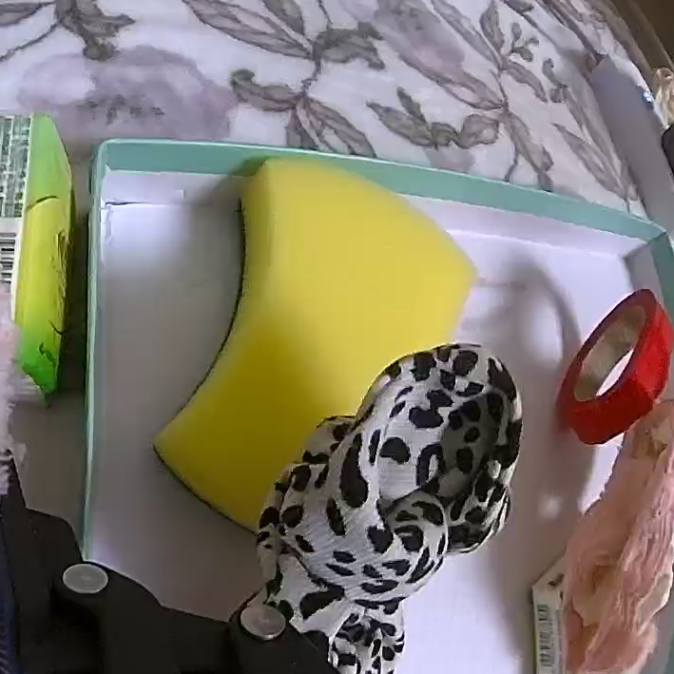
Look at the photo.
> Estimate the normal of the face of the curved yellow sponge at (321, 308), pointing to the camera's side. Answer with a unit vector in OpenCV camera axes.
[0.44, -0.31, -0.84]
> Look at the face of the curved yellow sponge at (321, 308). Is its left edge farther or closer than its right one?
Closer.
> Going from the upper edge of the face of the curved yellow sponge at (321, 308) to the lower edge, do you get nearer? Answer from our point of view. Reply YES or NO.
YES
